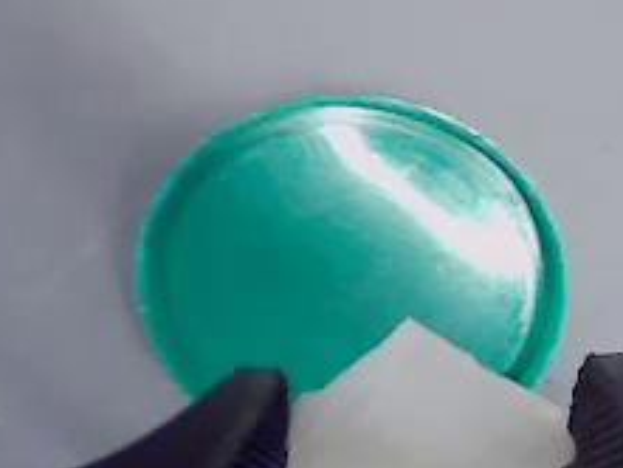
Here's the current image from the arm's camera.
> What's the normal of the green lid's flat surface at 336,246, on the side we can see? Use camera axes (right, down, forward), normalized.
x=-0.04, y=0.21, z=-0.98
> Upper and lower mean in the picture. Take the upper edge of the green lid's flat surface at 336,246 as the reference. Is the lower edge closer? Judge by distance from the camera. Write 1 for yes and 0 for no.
0
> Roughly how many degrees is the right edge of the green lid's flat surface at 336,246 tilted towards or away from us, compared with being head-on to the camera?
Towards us by 1°.
